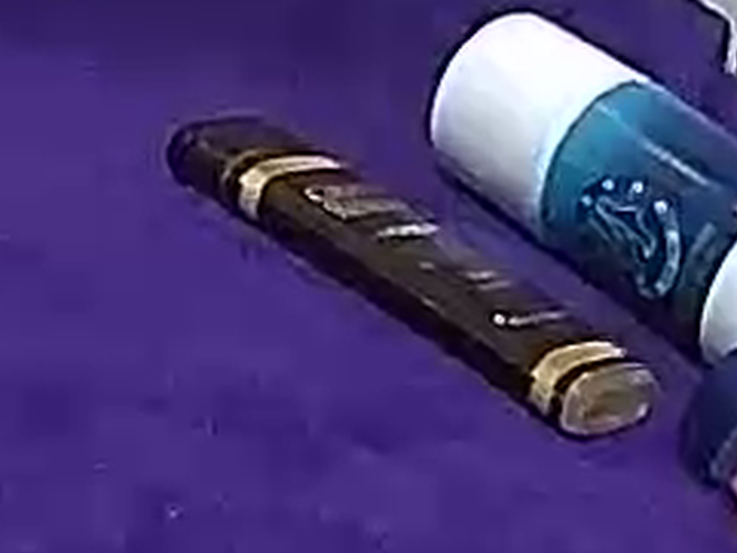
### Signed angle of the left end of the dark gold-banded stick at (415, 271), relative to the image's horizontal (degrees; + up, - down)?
33

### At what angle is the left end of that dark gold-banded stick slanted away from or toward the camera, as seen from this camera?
away by 28 degrees

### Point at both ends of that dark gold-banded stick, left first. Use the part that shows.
(177, 127) and (643, 431)

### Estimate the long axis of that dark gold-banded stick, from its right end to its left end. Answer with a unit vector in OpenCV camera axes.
x=-0.74, y=-0.48, z=0.47

